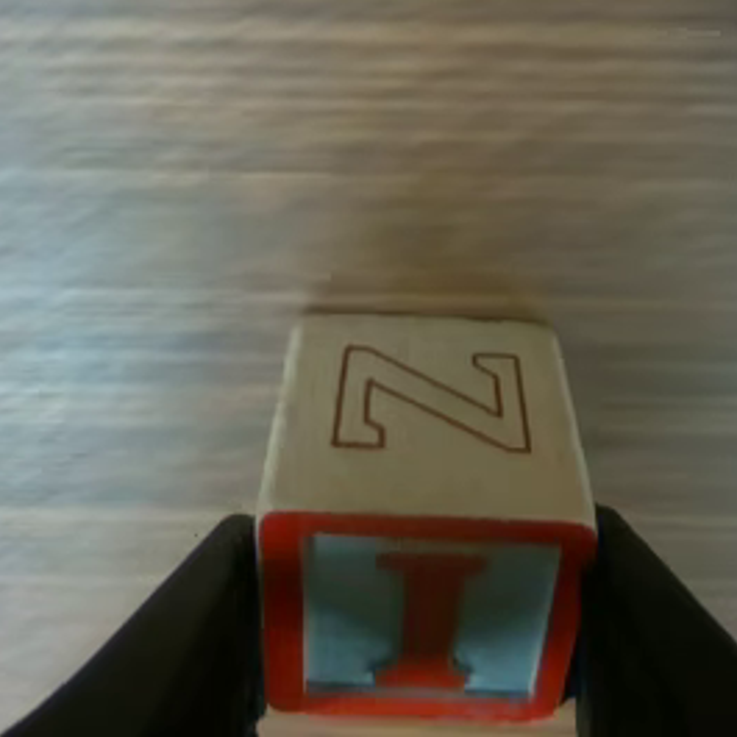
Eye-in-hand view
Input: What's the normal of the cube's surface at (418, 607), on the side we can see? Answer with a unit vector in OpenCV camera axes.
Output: [-0.06, 0.49, -0.87]
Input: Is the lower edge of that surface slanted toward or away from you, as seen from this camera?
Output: away from me
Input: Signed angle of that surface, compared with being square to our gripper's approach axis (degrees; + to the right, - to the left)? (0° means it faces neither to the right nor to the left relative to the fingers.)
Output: 0
